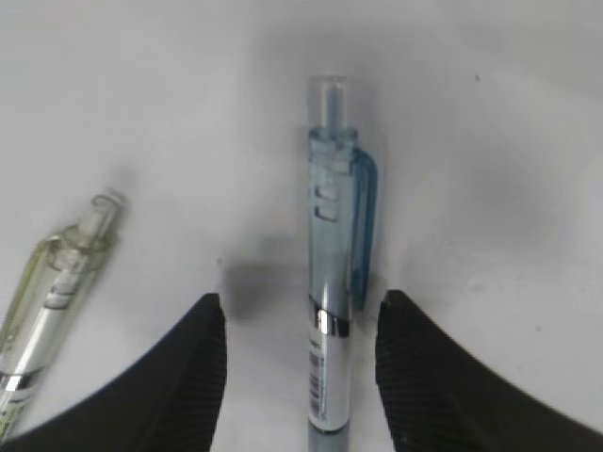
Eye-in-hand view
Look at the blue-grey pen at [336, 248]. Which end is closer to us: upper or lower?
The upper end.

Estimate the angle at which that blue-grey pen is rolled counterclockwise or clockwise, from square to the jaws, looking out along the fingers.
0 degrees.

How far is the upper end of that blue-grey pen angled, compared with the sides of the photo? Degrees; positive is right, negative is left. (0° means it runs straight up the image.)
2

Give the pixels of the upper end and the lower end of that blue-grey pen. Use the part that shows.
[341, 76] and [330, 432]

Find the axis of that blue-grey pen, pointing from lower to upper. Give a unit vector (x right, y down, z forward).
[0.00, -0.92, -0.39]

